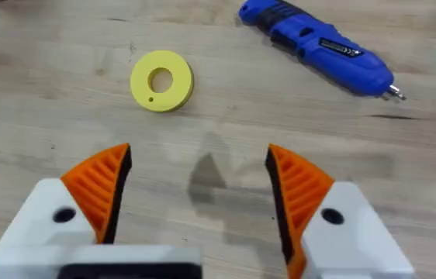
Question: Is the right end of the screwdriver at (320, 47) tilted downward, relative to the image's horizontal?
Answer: yes

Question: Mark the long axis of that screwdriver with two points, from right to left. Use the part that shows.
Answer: (404, 100) and (245, 0)

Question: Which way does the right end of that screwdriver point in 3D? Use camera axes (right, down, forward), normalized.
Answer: [0.77, 0.62, -0.16]

